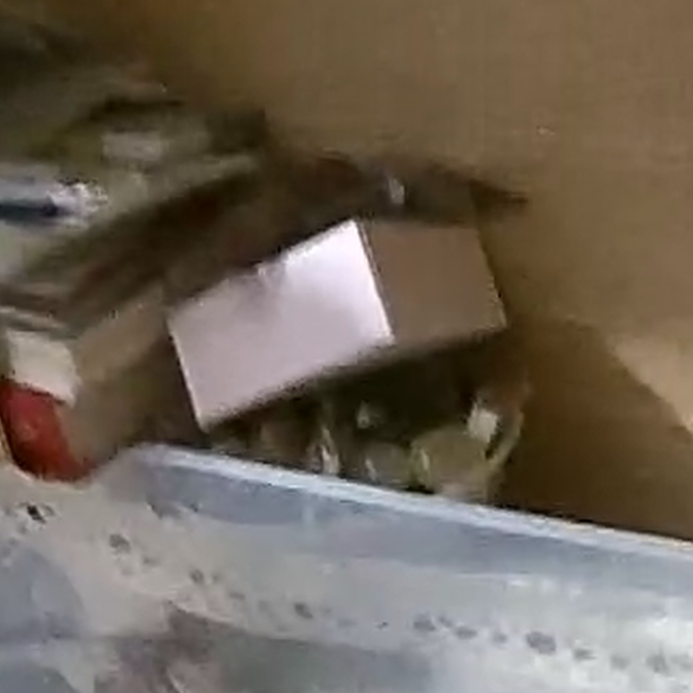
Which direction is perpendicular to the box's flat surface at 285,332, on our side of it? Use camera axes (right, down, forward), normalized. [-0.50, 0.13, -0.85]
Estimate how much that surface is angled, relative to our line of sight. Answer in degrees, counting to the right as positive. -33
